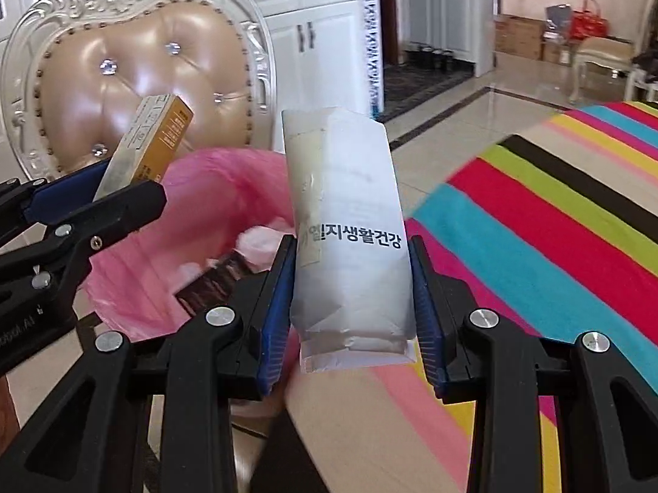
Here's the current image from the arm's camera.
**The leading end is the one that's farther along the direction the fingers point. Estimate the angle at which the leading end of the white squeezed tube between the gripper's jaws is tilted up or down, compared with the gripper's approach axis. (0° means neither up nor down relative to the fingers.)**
34° up

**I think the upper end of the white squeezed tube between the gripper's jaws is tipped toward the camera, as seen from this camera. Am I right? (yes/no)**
No

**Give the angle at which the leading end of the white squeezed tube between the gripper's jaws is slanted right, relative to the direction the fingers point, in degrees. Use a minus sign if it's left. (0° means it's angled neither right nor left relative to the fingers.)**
-5

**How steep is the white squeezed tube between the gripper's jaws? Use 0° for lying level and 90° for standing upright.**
19°

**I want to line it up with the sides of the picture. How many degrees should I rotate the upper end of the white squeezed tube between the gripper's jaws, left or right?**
Turn it 5° right

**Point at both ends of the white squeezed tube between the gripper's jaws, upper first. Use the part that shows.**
(337, 105) and (358, 369)

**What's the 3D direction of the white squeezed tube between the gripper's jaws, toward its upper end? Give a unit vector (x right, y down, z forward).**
x=-0.04, y=-0.88, z=0.46

